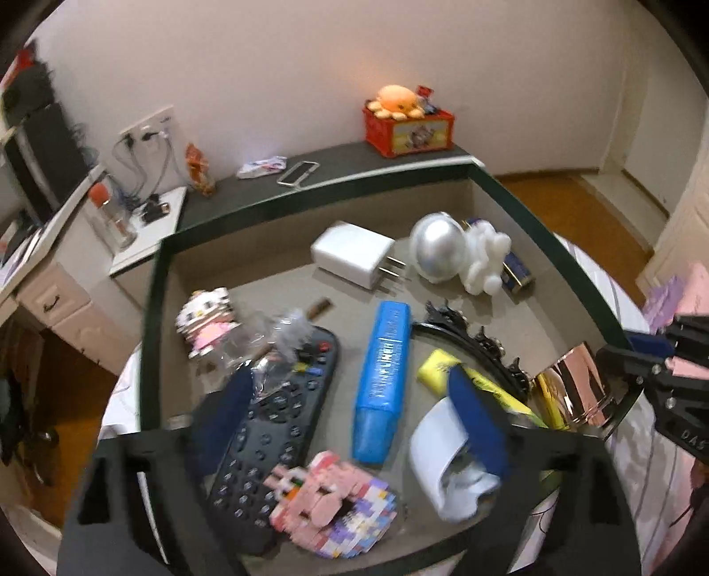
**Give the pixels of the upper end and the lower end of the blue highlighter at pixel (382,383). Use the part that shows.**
(397,301) and (364,463)

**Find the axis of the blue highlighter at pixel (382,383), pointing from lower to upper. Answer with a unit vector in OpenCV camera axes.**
[0.22, -0.77, 0.60]

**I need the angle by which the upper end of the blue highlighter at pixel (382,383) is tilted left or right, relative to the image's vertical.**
Right by 12 degrees.

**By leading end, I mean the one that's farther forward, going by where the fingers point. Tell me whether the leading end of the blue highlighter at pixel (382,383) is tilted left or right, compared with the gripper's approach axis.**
Right.

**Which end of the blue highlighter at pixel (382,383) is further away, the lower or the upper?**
Upper.

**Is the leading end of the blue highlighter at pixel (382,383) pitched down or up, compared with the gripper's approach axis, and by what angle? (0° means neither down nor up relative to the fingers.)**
Up by 38 degrees.

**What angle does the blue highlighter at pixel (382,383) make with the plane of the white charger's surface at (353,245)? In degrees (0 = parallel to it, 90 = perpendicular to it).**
3 degrees.

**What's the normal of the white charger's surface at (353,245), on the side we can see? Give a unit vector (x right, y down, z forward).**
[-0.05, -0.58, -0.81]

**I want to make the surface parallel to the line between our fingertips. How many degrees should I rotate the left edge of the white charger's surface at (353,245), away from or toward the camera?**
Turn it toward the camera by 5 degrees.

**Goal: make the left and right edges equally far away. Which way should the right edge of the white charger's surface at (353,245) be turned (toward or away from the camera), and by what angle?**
Turn it away from the camera by 4 degrees.

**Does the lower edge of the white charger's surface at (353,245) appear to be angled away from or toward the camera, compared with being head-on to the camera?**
Toward.

